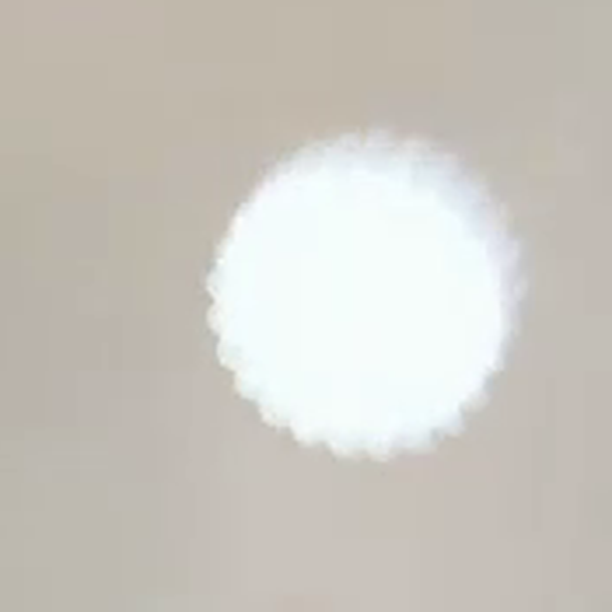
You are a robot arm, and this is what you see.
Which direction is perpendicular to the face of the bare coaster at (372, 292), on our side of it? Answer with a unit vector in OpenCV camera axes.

(-0.08, -0.43, -0.90)

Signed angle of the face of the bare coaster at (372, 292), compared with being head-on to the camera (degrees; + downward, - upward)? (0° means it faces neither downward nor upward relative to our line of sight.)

-26

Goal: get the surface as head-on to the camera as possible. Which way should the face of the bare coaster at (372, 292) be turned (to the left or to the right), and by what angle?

turn it 2 degrees right

